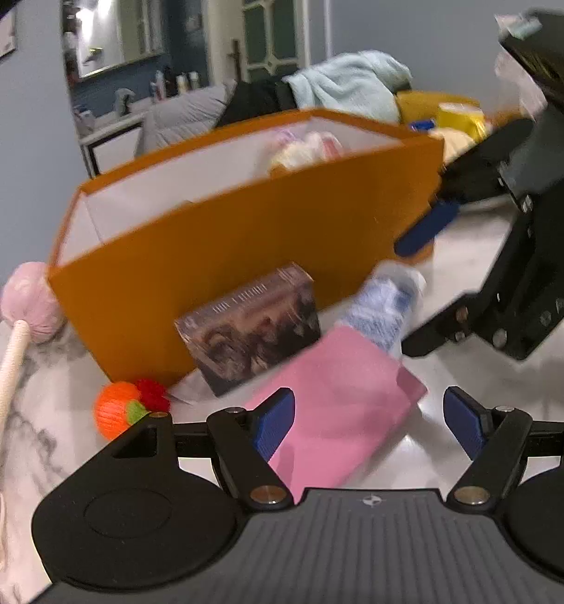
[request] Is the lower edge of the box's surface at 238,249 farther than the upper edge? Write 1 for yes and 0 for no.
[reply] 1
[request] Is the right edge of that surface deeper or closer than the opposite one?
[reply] deeper
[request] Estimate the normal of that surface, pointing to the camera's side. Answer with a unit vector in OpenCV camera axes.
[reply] (0.43, 0.52, -0.74)
